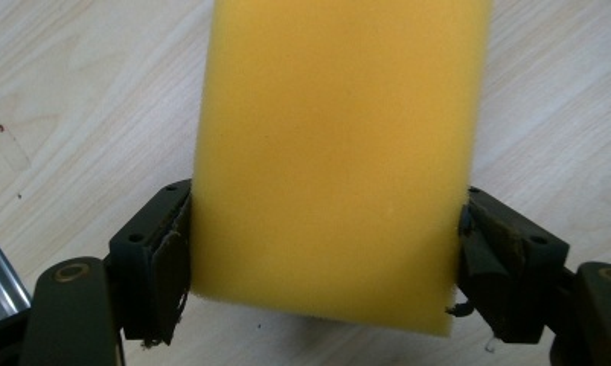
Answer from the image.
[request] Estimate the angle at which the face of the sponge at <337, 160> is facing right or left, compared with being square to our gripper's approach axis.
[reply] left by 5 degrees
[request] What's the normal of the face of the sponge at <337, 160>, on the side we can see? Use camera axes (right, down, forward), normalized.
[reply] x=-0.03, y=0.04, z=-1.00
